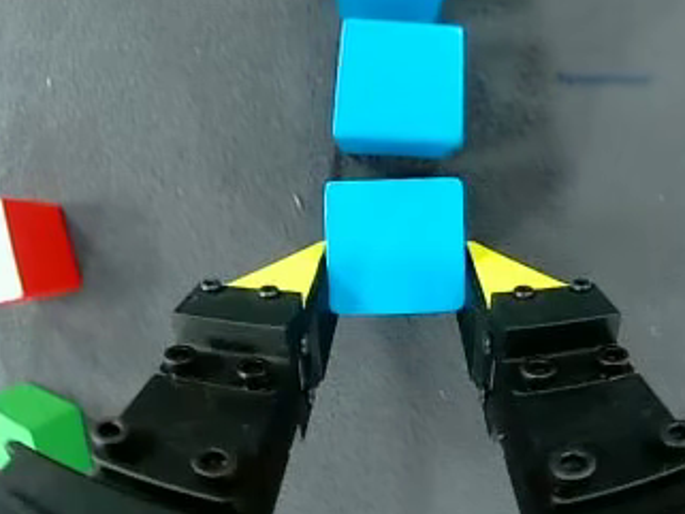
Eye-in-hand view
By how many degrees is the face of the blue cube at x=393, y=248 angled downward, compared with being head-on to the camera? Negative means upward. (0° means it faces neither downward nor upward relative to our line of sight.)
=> 6
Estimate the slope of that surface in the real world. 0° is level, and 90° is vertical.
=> 4 degrees
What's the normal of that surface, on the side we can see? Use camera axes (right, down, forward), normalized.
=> [-0.13, 0.12, -0.98]
